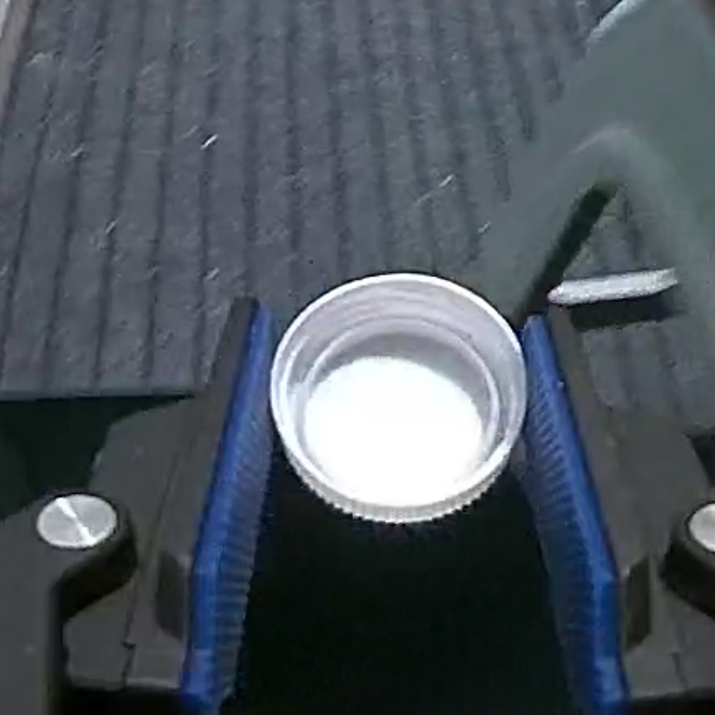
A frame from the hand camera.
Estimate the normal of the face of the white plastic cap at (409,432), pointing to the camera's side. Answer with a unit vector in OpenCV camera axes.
(0.03, -0.40, -0.91)
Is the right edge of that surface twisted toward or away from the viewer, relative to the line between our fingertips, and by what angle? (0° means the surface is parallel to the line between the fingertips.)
Away by 3 degrees
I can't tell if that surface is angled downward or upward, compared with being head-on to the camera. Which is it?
Up
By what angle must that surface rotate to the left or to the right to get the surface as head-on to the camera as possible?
Turn it left by 5 degrees
